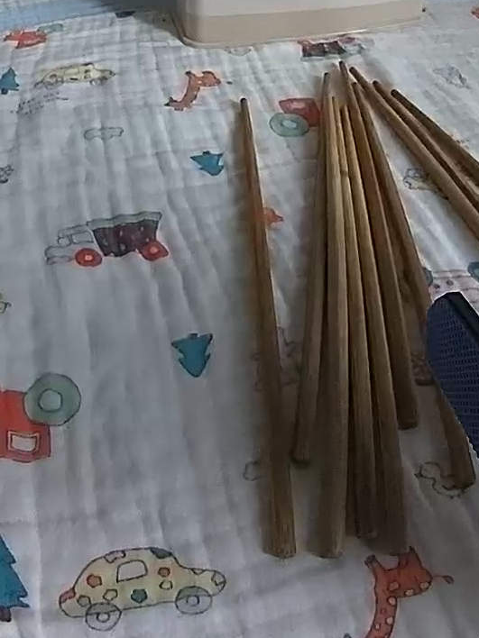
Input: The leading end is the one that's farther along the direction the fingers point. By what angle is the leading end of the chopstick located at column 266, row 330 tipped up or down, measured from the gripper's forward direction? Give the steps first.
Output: Ends: upper column 244, row 99; lower column 282, row 557
Axis, lower to upper (right, down, forward): x=-0.05, y=-0.86, z=0.51
Fingers: x=-0.07, y=-0.55, z=0.83
Result: 25° up
